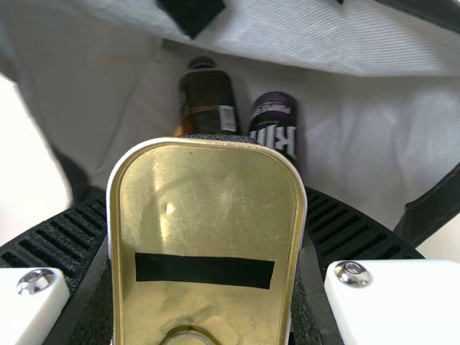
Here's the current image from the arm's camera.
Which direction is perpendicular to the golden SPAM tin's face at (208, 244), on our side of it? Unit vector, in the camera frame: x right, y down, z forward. x=0.03, y=0.17, z=-0.99
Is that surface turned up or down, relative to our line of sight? down
